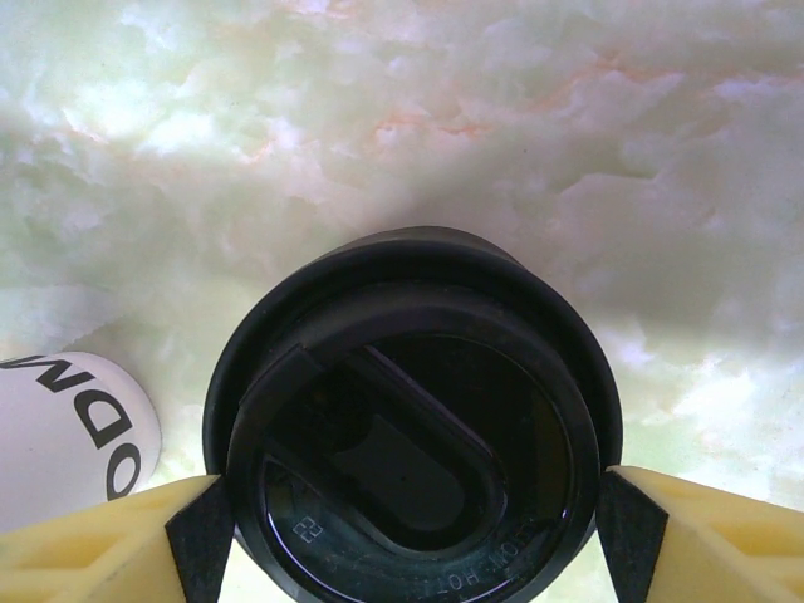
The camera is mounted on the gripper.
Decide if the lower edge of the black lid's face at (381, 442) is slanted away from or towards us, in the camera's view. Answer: Away from us.
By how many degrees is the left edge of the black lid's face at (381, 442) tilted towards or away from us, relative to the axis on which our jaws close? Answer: 2° towards us.
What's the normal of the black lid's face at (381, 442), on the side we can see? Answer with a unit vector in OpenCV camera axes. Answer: x=0.02, y=0.22, z=-0.98
